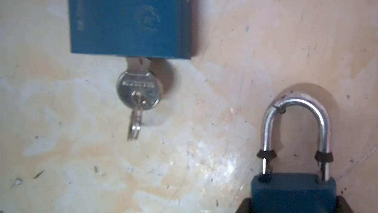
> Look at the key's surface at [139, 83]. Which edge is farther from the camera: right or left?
the left edge
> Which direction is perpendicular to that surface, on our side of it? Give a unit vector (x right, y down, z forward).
(-0.40, 0.11, -0.91)
